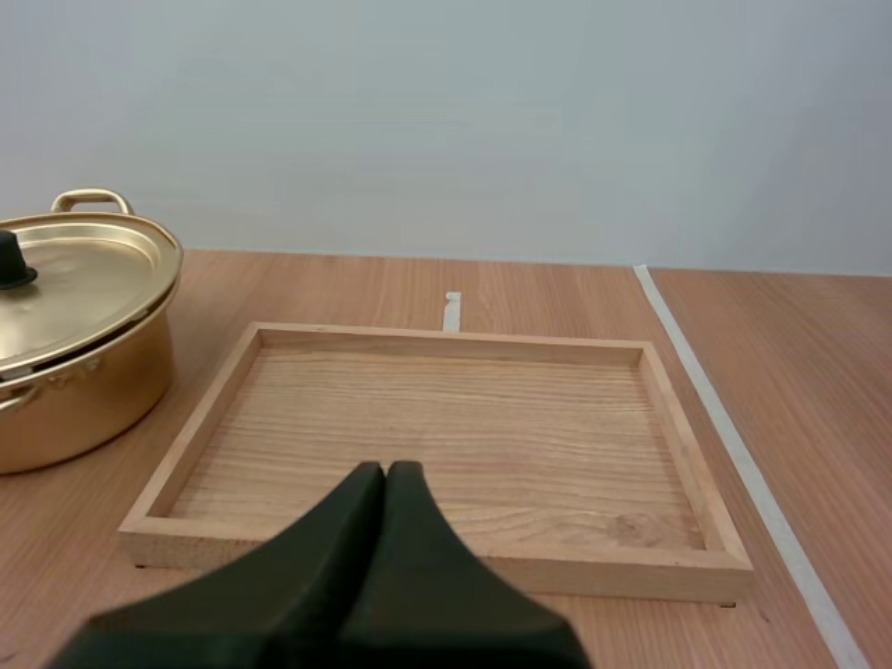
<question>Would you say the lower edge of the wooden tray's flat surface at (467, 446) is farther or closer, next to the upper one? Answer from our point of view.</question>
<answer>Closer.</answer>
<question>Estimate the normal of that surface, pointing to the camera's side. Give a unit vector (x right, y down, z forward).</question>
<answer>x=0.02, y=-0.82, z=-0.57</answer>
